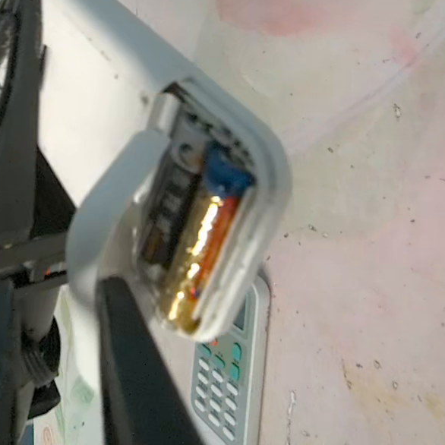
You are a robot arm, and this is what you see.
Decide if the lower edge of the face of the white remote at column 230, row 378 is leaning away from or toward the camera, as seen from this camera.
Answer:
away
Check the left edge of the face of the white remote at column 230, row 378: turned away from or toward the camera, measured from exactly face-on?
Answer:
away
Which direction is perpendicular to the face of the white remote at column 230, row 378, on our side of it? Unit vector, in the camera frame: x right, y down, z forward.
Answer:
(-0.70, 0.09, -0.71)
